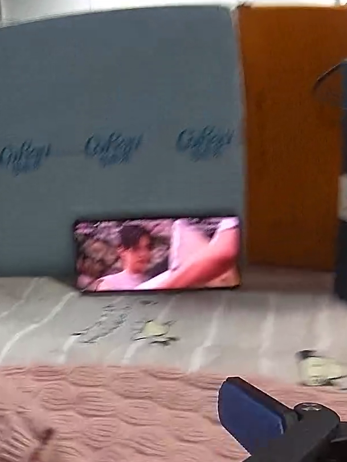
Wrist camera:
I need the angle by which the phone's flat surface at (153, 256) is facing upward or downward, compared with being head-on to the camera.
0°.

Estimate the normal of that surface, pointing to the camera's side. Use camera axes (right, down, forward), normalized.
[0.03, -0.05, -1.00]

